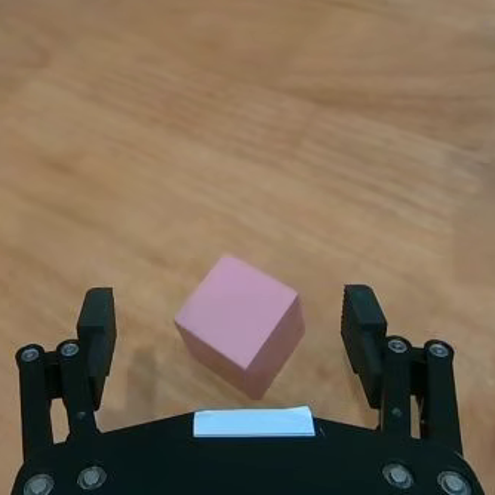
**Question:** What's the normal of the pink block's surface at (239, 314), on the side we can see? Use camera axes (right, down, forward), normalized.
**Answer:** [-0.13, -0.51, -0.85]

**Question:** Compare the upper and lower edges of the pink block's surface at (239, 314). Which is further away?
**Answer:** the upper edge

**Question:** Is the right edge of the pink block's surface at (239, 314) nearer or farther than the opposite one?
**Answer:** nearer

